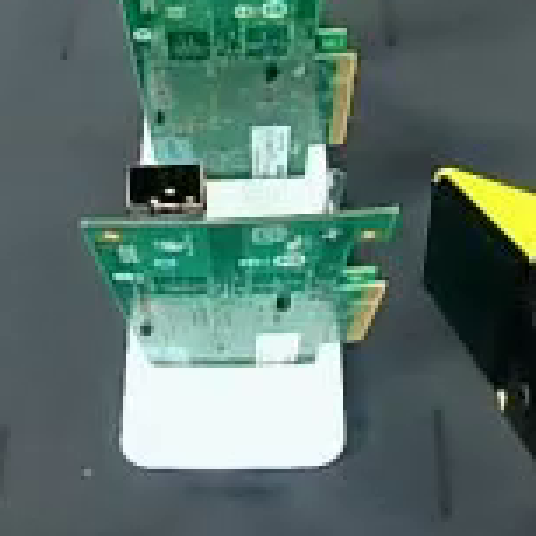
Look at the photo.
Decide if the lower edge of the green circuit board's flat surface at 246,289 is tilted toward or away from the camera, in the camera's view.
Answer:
Away
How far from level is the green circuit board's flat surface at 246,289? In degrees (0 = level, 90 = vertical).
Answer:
89°
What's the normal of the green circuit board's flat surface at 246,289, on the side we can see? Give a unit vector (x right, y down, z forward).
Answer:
x=0.03, y=0.92, z=-0.38
